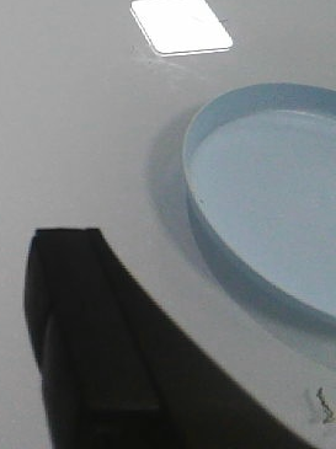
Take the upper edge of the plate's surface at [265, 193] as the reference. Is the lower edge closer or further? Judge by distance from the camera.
Closer

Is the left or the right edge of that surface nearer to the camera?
The left edge

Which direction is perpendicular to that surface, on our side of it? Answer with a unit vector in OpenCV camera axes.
(0.30, -0.56, -0.77)

